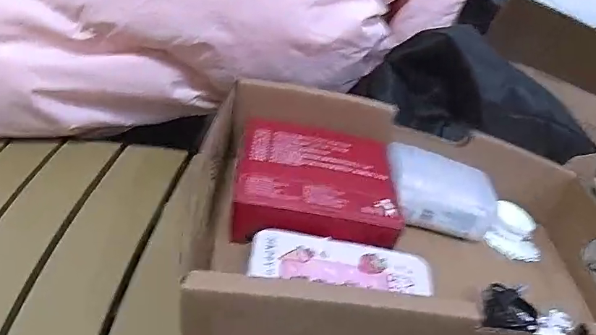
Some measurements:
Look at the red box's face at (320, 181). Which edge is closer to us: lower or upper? lower
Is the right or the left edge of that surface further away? right
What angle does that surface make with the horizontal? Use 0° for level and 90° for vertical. 3 degrees
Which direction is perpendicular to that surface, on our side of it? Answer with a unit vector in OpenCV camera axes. [0.20, -0.82, -0.54]
